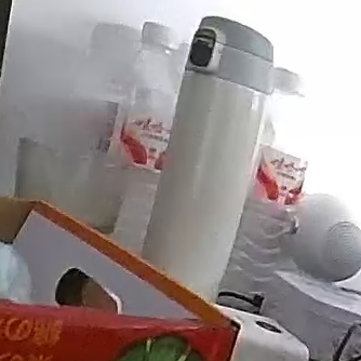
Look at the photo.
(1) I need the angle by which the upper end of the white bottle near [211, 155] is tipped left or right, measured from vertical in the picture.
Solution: 13 deg right
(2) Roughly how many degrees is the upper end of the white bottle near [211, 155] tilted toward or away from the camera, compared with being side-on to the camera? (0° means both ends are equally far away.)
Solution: 4 deg toward
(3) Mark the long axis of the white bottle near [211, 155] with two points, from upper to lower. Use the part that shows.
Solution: [240, 23] and [177, 288]
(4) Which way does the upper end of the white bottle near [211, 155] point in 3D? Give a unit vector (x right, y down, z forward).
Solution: (0.26, -0.96, -0.10)
